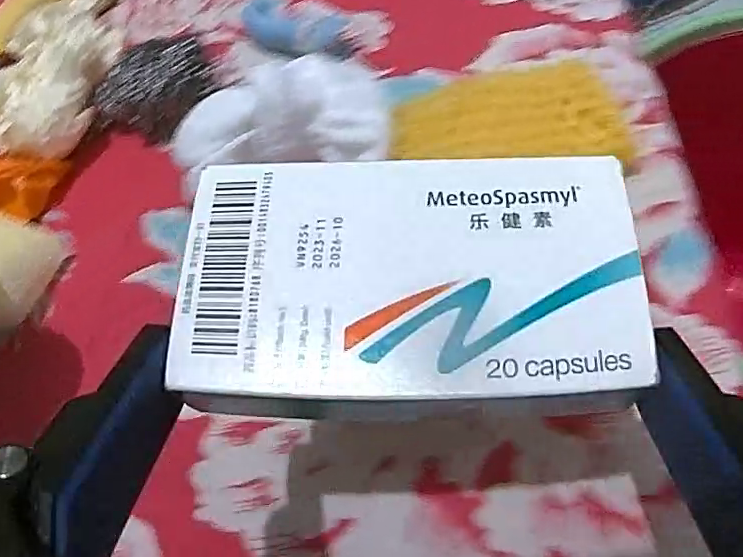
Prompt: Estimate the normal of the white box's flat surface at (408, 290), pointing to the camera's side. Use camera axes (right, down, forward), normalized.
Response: (-0.09, -0.40, -0.91)

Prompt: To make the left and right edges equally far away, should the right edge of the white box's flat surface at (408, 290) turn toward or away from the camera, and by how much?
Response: Turn it 3° away from the camera

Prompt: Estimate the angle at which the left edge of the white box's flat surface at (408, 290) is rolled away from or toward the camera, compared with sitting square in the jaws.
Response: 2° away from the camera

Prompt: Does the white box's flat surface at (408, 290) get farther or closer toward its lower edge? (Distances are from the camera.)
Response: Closer

